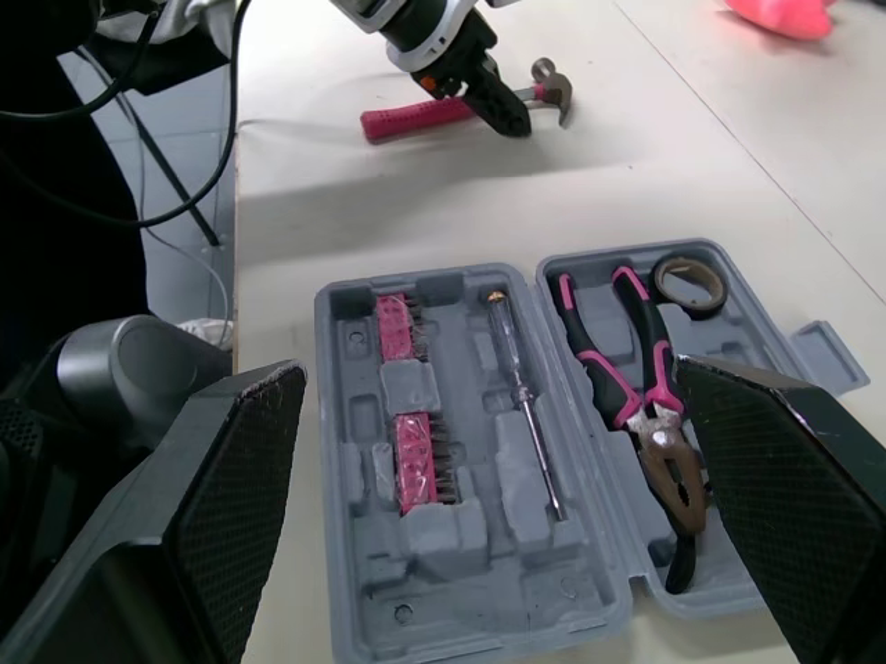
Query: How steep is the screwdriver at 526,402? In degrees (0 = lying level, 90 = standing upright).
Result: 4°
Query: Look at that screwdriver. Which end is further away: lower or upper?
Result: The upper end
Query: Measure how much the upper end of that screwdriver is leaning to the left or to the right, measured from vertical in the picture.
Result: 16° to the left
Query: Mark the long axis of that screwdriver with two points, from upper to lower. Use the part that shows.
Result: 493,291 and 560,520
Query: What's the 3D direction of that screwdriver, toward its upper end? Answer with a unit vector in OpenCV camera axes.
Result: (-0.16, -0.78, 0.61)
